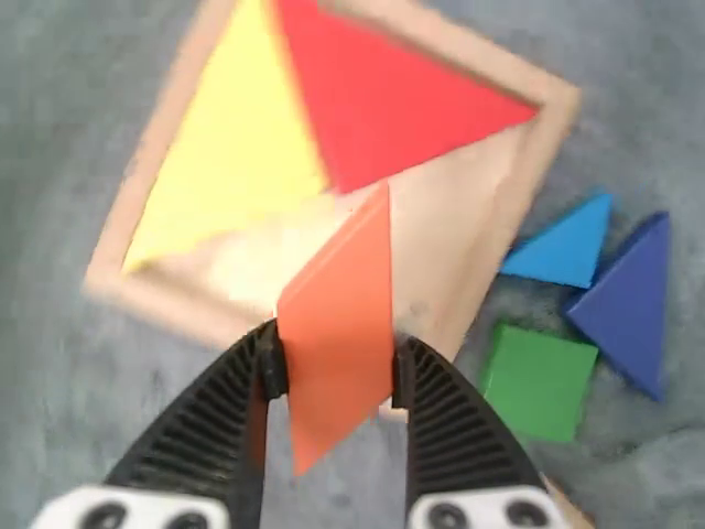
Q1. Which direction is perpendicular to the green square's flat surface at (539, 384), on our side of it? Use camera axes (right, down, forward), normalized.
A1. (0.03, 0.12, -0.99)

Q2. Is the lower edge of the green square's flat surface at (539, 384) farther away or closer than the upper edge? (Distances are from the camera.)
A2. Farther away.

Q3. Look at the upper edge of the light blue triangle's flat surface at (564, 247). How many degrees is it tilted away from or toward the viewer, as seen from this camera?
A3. Toward the viewer by 6°.

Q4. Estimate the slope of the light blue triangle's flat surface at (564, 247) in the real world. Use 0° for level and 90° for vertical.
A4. 2°.

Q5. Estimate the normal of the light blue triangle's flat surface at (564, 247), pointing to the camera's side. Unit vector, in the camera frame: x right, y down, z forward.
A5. (0.02, 0.13, -0.99)

